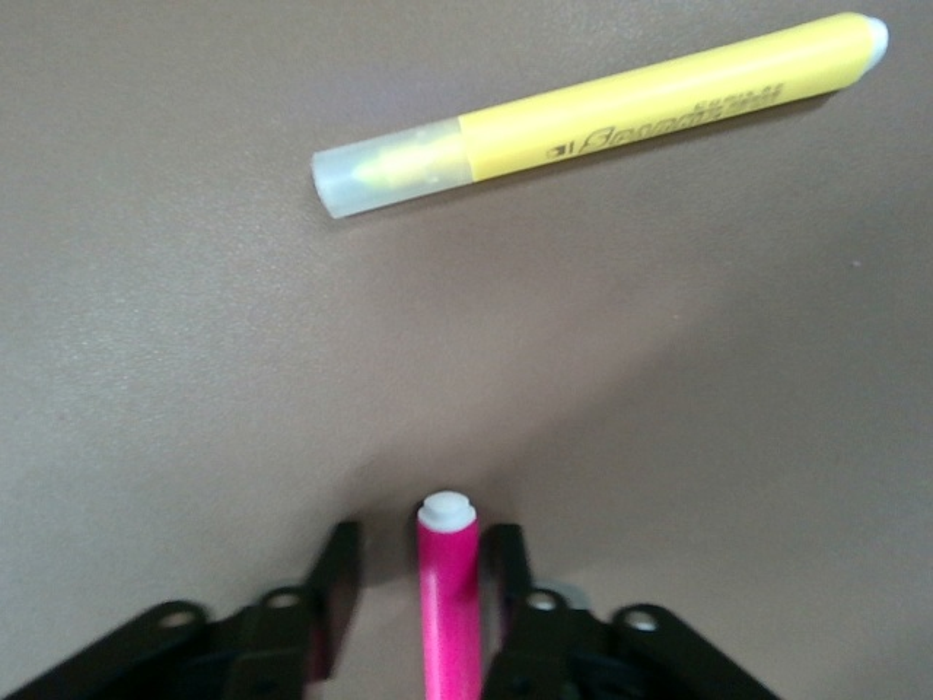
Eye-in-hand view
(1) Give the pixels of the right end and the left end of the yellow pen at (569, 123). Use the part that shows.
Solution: (887, 41) and (317, 189)
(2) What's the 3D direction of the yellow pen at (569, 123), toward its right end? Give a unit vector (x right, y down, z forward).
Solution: x=0.97, y=-0.24, z=-0.05
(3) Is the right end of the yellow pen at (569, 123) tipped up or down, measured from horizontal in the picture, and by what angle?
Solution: 15° up
